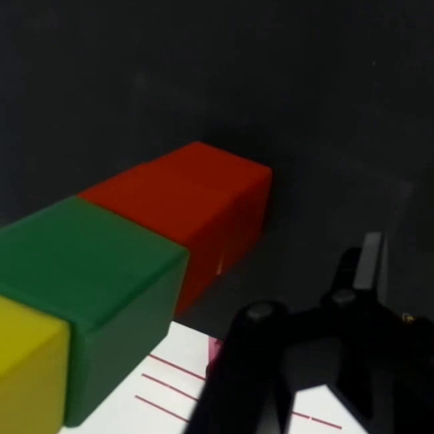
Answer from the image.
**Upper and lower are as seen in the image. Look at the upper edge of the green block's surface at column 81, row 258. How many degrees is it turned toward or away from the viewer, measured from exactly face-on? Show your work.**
Normal (right, down, forward): x=0.21, y=-0.81, z=-0.54
Result: 51 degrees away

